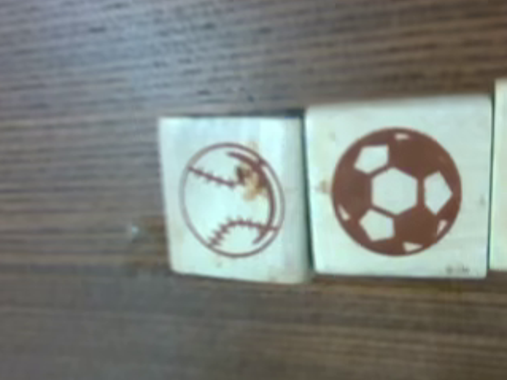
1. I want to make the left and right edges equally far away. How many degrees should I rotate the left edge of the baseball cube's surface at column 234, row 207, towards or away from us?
turn it towards us by 27 degrees
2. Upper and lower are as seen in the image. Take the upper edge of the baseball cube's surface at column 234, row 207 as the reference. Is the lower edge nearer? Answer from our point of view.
no
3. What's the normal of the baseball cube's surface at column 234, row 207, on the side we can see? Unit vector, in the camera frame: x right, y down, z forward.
x=-0.41, y=0.15, z=-0.90
